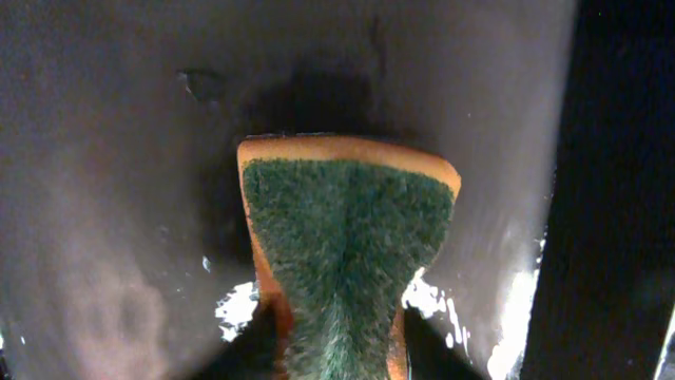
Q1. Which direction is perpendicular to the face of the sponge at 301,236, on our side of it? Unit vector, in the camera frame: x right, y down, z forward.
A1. [0.10, 0.09, -0.99]

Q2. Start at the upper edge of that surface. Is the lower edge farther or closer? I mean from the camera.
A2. farther

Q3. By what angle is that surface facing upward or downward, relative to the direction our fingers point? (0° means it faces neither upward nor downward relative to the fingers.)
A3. 21 degrees upward

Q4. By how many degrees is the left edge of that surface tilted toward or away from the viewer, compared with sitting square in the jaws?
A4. 6 degrees toward the viewer

